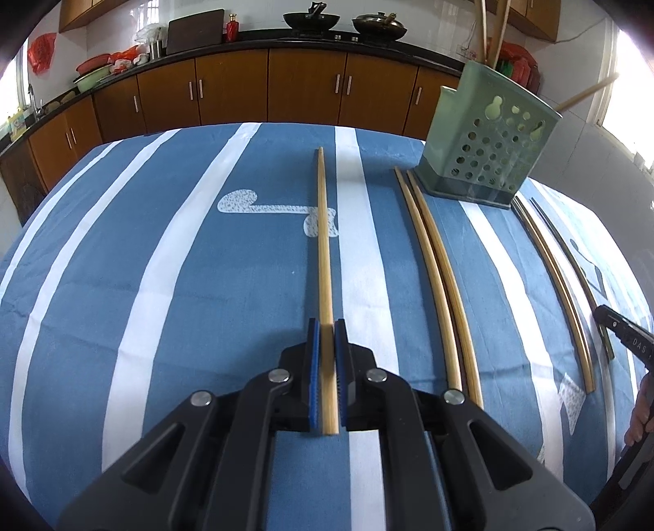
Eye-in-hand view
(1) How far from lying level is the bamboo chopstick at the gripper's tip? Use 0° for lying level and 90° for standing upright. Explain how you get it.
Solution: Ends: upper <320, 146>; lower <330, 434>
Axis, lower to upper (right, down, forward): x=-0.03, y=-0.77, z=0.64
Up: x=0.11, y=-0.62, z=-0.78
Result: 1 degree
